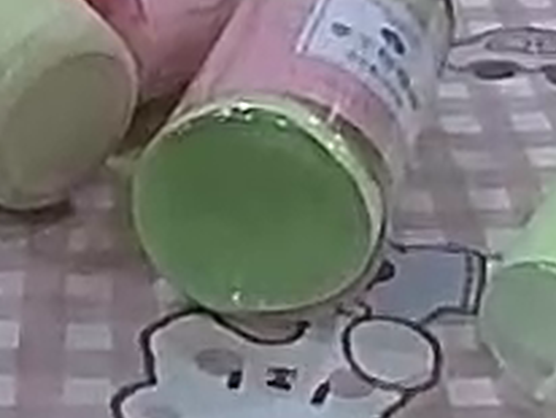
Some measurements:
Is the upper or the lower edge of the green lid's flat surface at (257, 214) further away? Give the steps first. Normal (right, down, forward): (-0.24, 0.44, -0.87)
Result: the lower edge
